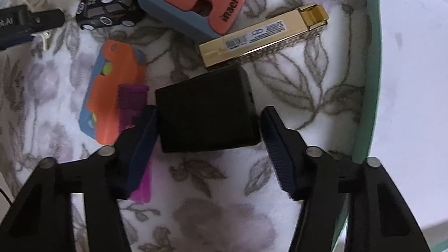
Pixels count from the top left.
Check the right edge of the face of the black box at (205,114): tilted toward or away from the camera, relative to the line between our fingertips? Toward
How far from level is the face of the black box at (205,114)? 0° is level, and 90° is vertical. 7°
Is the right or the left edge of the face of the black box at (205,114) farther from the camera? Left
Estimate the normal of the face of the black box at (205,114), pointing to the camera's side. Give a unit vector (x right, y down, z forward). (-0.25, 0.03, -0.97)
